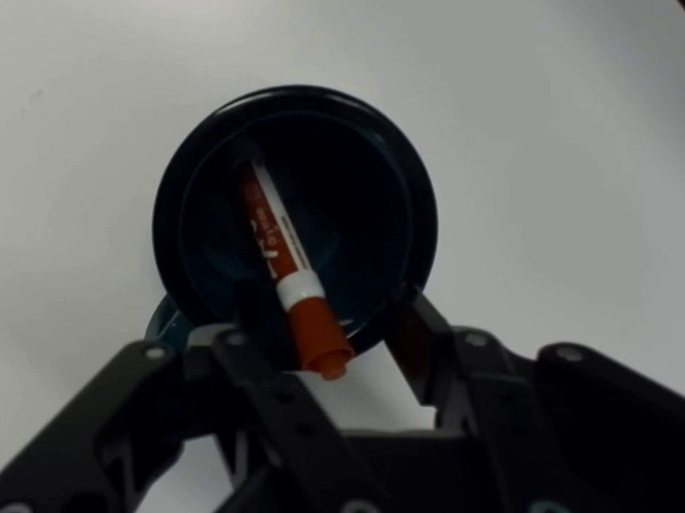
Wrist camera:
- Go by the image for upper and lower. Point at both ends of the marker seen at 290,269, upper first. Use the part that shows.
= 244,164 and 337,378
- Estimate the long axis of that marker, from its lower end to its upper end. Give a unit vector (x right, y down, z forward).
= x=-0.39, y=-0.78, z=0.50
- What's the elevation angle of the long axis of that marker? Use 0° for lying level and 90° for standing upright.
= 47°
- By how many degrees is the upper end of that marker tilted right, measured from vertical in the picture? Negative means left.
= -23
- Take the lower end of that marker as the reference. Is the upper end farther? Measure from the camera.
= yes
